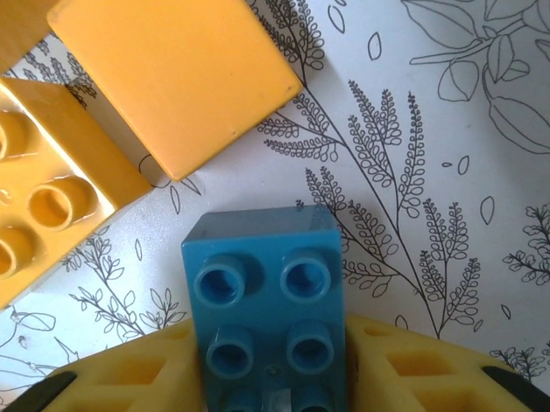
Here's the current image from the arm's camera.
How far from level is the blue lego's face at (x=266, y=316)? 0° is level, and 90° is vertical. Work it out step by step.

Normal (right, down, forward): (0.02, 0.24, -0.97)
Up: (-0.02, 0.26, -0.97)
Result: 3 degrees

